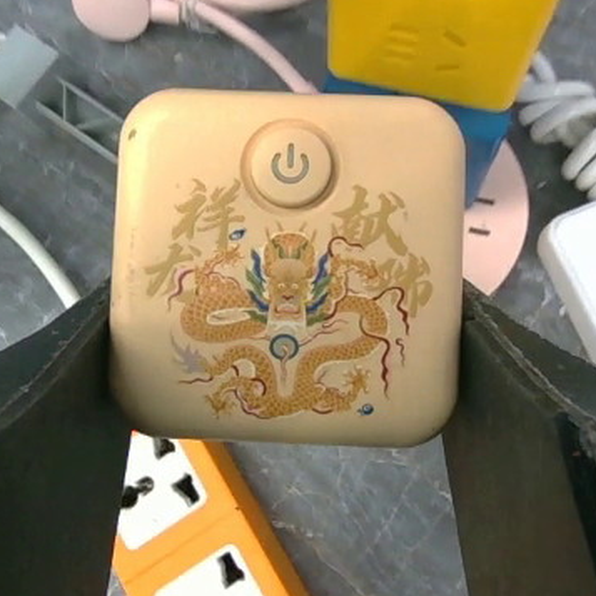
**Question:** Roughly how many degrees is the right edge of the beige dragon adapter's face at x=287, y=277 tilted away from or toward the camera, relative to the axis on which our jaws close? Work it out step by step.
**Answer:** Normal (right, down, forward): x=-0.01, y=0.06, z=-1.00
Line between the fingertips: x=1.00, y=0.00, z=0.00
Result: Toward by 1 degree.

